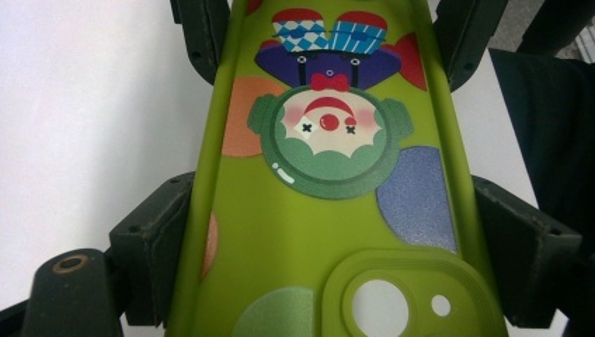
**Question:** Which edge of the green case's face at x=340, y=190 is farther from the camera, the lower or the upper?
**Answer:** upper

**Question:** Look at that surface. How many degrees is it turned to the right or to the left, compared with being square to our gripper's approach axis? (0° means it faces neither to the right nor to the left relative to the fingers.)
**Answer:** 1° left

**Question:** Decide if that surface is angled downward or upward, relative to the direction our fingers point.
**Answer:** up

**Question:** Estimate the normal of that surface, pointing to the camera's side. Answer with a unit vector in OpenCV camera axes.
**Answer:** (-0.02, -0.43, -0.90)

